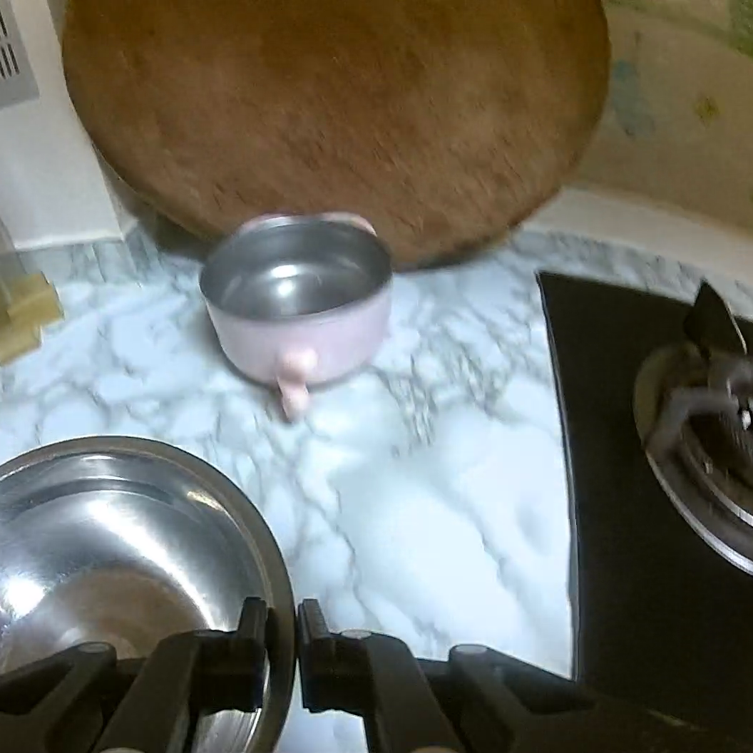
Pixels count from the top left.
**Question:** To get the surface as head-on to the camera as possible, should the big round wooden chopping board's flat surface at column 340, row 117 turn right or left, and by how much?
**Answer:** turn it right by 4°

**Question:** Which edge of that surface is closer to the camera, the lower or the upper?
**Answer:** upper

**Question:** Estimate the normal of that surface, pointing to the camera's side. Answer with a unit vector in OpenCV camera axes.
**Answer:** [-0.05, 0.73, -0.68]

